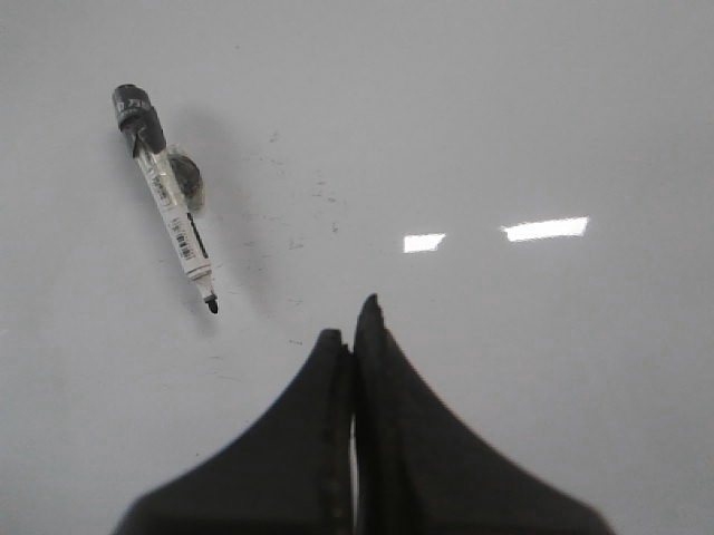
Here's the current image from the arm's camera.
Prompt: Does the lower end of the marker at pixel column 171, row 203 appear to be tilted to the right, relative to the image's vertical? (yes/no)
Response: yes

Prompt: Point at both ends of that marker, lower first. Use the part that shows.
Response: column 216, row 313 and column 123, row 84

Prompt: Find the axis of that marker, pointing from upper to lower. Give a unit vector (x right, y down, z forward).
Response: (0.37, 0.93, 0.06)

